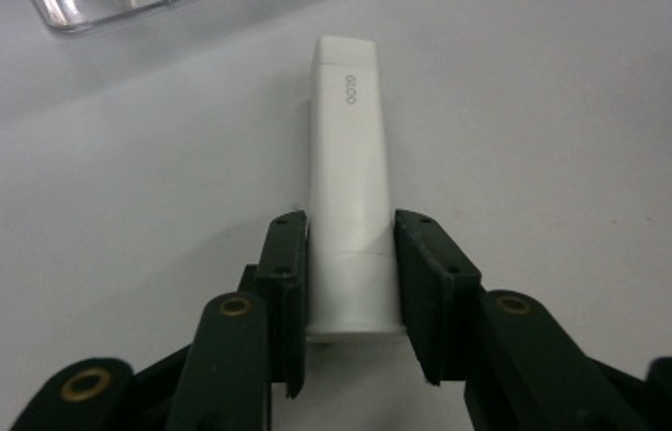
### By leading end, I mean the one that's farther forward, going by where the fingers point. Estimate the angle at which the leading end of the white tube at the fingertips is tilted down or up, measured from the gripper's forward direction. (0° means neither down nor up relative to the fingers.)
up by 50°

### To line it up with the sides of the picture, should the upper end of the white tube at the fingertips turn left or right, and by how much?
turn it right by 2°

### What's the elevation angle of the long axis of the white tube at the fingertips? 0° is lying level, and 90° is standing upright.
2°

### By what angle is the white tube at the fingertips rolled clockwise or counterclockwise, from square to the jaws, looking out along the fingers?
0°

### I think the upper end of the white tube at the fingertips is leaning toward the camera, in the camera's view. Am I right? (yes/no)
no

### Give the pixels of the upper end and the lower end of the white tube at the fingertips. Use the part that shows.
x=345, y=35 and x=355, y=340

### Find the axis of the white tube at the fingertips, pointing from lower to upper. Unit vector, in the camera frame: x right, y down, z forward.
(-0.01, -0.92, 0.39)

